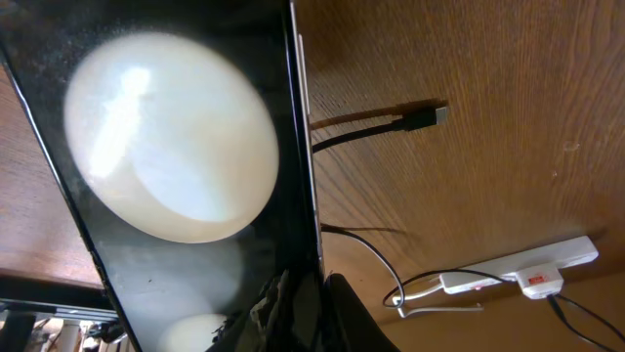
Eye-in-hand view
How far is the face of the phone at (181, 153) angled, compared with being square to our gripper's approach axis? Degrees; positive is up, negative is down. -2
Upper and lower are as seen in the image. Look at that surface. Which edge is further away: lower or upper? Lower
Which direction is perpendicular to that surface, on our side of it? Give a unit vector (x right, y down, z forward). x=-0.02, y=0.46, z=-0.89
